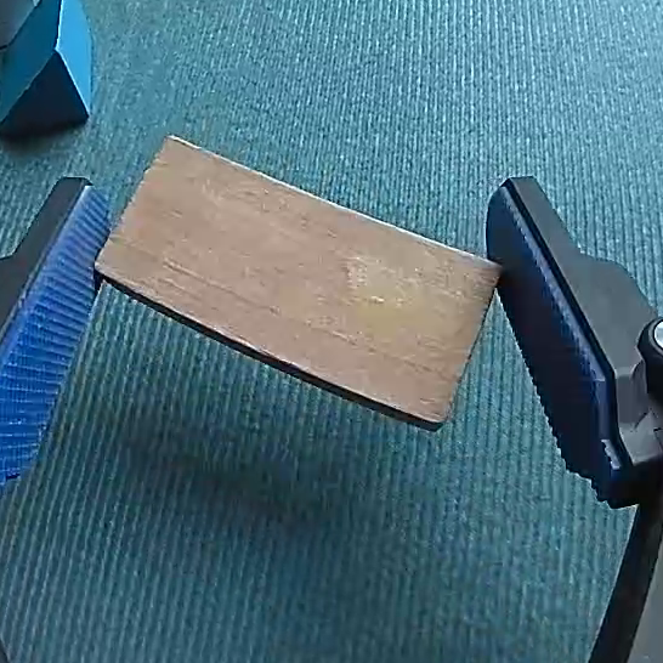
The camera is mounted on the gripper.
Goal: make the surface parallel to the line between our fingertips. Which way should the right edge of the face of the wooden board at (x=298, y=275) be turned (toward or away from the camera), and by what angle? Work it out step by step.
Normal (right, down, forward): x=-0.06, y=-0.19, z=-0.98
Line between the fingertips: x=1.00, y=-0.01, z=0.04
Result: Turn it 5° away from the camera
